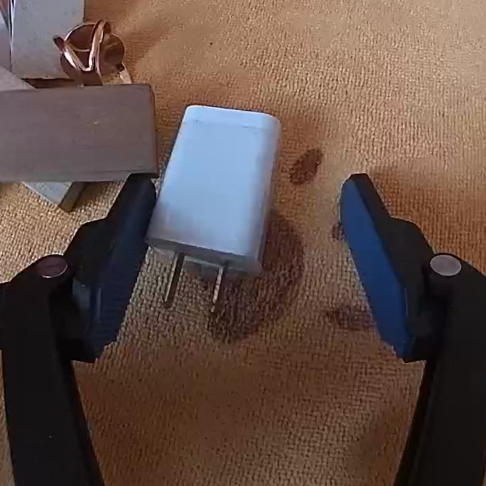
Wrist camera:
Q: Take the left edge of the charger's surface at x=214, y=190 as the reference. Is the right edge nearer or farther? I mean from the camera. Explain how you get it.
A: Normal (right, down, forward): x=-0.11, y=-0.26, z=-0.96
Result: nearer
